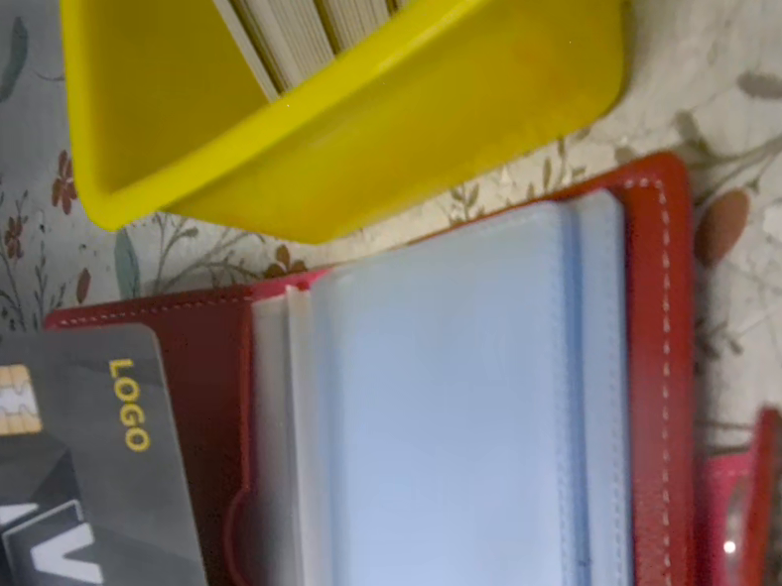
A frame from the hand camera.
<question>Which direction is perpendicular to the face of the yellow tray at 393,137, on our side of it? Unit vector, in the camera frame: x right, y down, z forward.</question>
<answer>(0.21, 0.96, -0.20)</answer>
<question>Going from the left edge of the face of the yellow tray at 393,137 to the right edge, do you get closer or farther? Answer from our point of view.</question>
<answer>Farther.</answer>
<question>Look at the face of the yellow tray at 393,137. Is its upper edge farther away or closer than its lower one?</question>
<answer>Closer.</answer>
